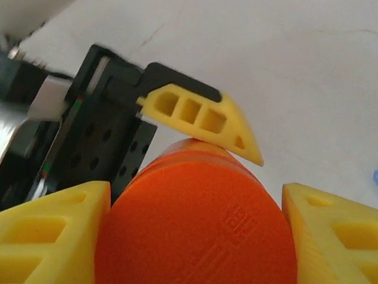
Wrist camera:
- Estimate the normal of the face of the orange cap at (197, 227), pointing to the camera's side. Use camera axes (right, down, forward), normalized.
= [0.00, -0.01, -1.00]
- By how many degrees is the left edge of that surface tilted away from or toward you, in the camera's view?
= 1° toward.
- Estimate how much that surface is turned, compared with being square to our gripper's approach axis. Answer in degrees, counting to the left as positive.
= -1
